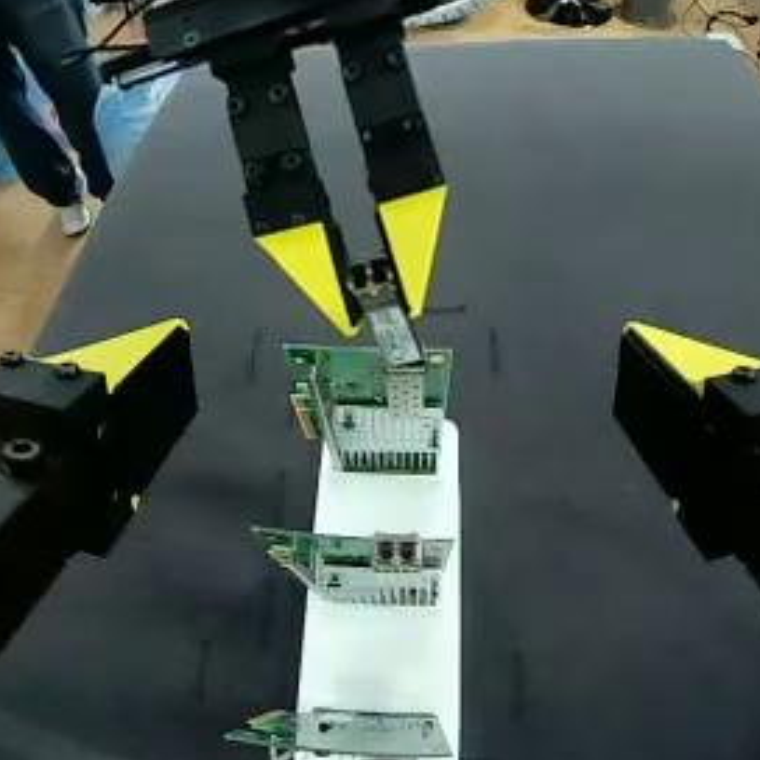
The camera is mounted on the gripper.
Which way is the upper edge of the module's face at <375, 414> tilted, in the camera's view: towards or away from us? Towards us.
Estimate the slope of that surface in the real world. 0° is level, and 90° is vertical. 88°.
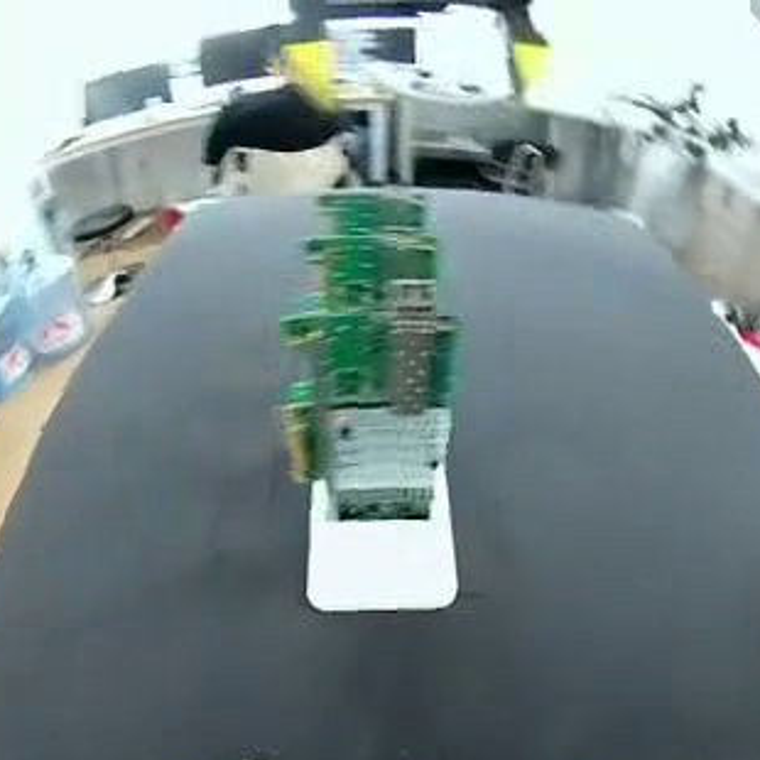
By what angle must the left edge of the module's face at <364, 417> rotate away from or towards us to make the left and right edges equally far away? Turn it 3° towards us.
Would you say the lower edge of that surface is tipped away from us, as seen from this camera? Yes.
